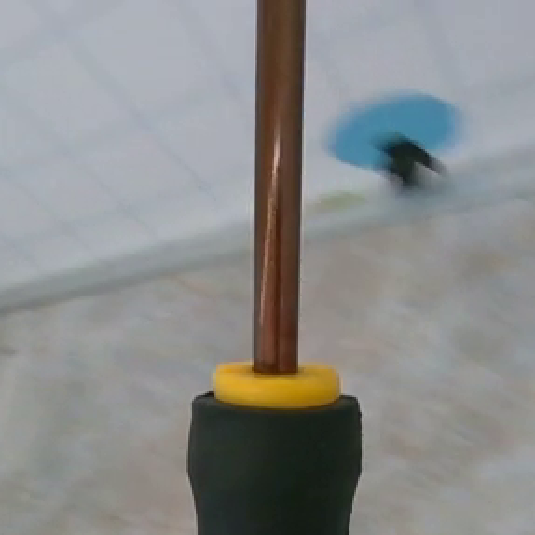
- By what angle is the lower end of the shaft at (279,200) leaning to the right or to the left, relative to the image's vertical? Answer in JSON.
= {"direction": "left", "degrees": 1}
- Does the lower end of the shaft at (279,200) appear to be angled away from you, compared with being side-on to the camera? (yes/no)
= No.
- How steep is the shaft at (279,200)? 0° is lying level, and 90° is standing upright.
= 21°.
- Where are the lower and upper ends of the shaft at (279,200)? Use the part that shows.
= (275,374) and (283,0)
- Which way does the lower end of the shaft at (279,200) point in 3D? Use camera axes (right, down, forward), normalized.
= [-0.02, 0.97, -0.24]
